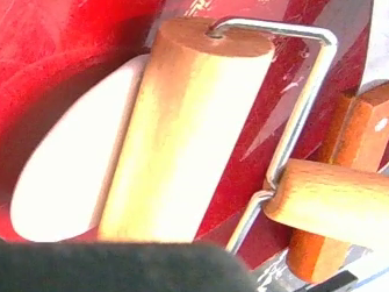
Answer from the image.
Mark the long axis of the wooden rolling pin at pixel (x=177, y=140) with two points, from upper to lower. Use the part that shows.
(x=223, y=23) and (x=131, y=253)
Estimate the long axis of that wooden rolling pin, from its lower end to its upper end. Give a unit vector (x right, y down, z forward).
x=0.33, y=-0.84, z=-0.44
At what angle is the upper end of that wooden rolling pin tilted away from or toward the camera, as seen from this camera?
27 degrees toward
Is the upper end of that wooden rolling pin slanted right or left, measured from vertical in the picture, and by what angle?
22 degrees right
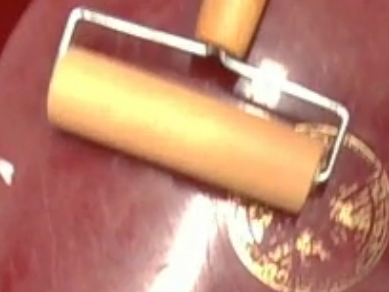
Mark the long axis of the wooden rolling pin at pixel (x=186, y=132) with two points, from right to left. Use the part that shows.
(x=315, y=180) and (x=50, y=82)
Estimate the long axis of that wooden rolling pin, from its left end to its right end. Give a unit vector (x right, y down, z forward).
x=0.94, y=0.33, z=-0.07
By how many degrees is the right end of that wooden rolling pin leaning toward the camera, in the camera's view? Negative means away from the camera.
5
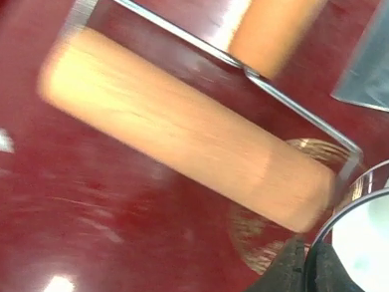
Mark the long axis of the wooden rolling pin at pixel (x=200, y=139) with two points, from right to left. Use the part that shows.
(x=325, y=210) and (x=49, y=53)
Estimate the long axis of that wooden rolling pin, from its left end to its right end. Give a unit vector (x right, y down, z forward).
x=0.87, y=0.49, z=0.03
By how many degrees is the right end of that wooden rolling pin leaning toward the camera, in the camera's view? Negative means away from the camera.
-2
